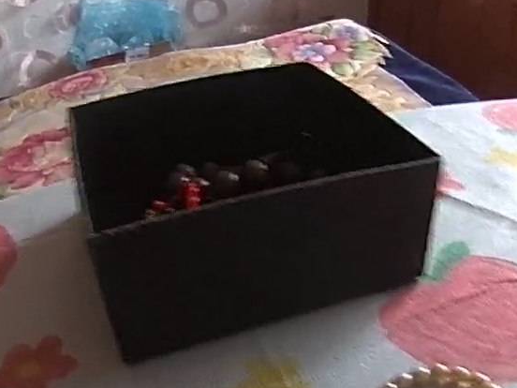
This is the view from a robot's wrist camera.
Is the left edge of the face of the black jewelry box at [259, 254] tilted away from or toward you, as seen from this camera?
Toward
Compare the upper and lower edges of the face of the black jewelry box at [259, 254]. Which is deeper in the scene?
Lower
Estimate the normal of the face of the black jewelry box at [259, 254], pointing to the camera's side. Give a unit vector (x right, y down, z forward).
[0.33, 0.46, -0.82]
